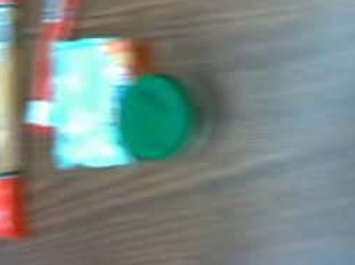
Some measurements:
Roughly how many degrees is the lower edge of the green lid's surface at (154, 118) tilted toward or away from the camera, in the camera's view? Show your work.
Normal (right, down, forward): (-0.42, 0.07, -0.91)
Result: away by 3 degrees
